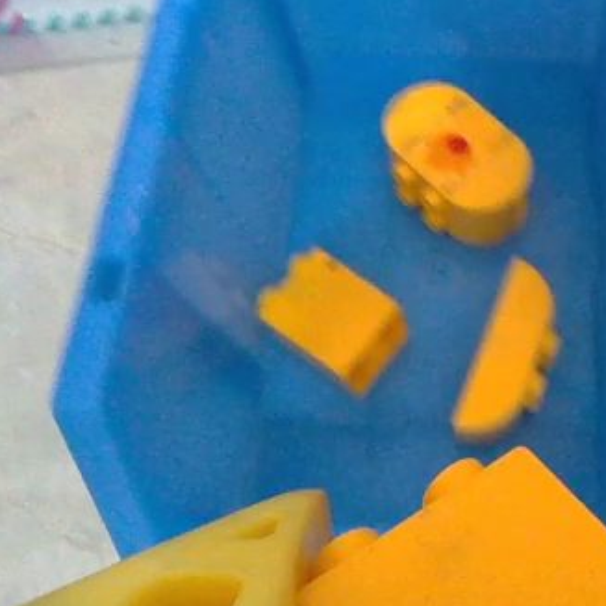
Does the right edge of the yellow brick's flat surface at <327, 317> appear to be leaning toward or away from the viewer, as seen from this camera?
Toward the viewer
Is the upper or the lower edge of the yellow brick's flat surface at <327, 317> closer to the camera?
The lower edge
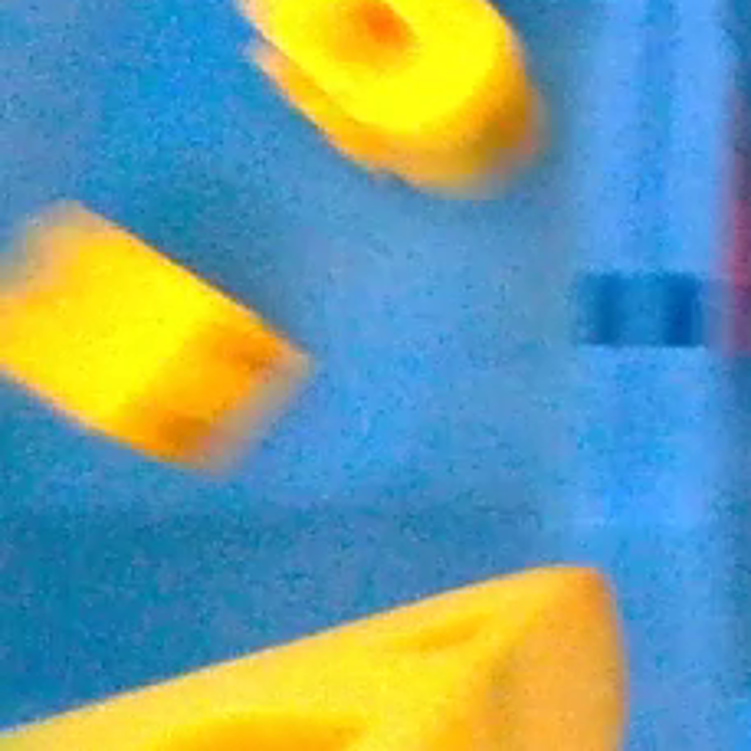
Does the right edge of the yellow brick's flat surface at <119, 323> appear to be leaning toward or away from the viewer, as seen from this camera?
Toward the viewer
